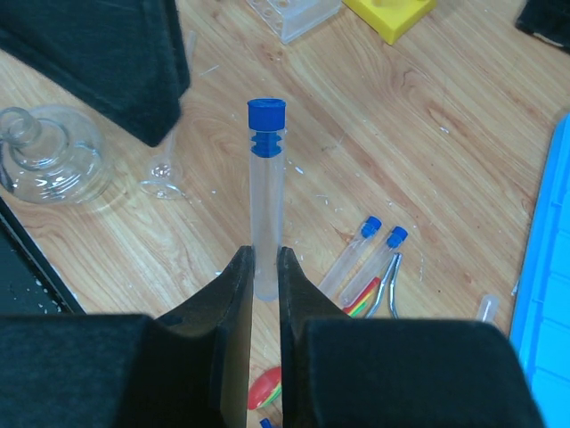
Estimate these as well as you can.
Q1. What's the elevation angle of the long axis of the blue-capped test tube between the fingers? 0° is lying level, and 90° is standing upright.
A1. 47°.

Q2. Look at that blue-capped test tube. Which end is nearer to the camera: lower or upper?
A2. Upper.

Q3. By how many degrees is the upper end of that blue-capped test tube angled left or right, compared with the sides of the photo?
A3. 0°.

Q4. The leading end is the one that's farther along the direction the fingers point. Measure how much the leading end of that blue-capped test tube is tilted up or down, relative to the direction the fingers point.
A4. Up by 73°.

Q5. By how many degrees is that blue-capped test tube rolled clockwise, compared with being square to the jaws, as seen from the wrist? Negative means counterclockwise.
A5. 1

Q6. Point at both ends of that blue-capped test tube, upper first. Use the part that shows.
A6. [267, 98] and [266, 300]

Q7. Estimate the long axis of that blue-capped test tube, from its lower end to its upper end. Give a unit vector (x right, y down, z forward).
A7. (0.03, -0.84, -0.55)

